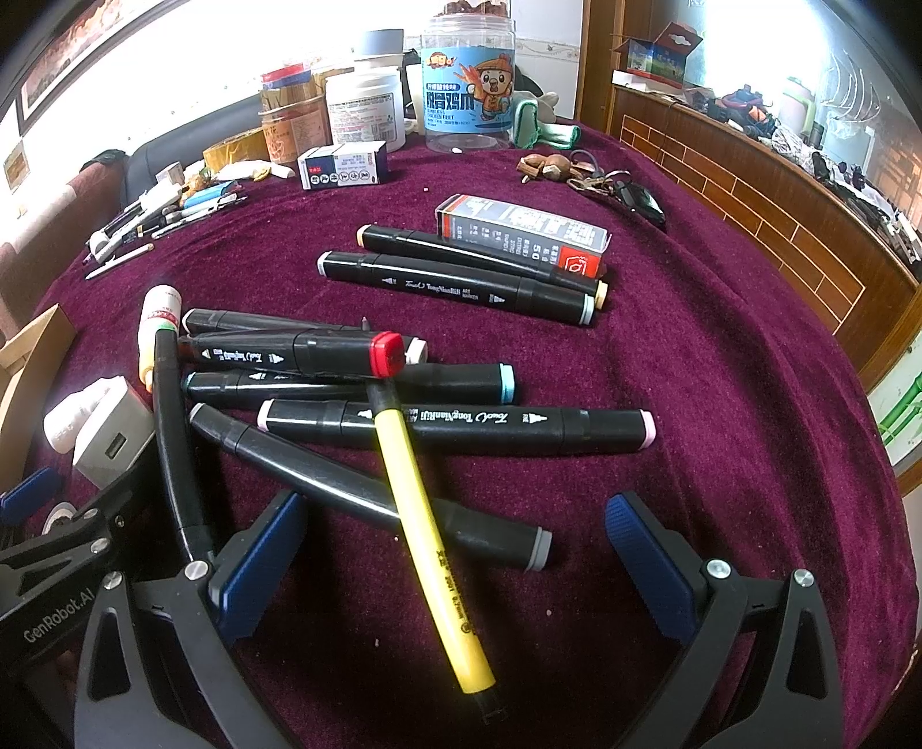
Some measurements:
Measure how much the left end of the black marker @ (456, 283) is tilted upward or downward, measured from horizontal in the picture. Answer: Upward by 10°
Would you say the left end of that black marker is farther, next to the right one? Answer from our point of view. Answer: Yes
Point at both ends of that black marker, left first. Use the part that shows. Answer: (317, 263) and (593, 313)
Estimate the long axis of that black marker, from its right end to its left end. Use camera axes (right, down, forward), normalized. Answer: [-0.96, -0.23, 0.18]
